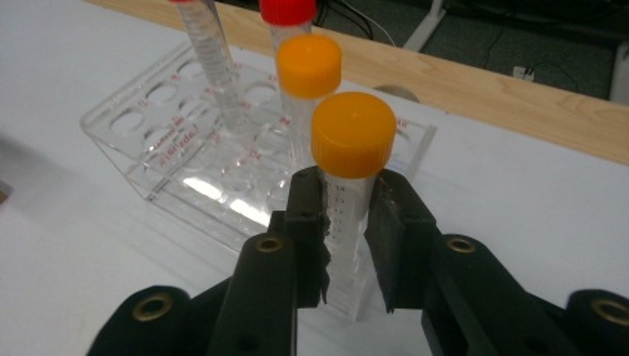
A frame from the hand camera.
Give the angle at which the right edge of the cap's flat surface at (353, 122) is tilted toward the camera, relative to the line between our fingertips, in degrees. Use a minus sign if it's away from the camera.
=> 2
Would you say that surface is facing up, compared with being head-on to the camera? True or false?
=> True.
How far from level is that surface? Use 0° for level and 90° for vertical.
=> 1 degree.
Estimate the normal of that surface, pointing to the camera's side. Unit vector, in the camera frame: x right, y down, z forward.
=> [-0.02, -0.58, -0.82]
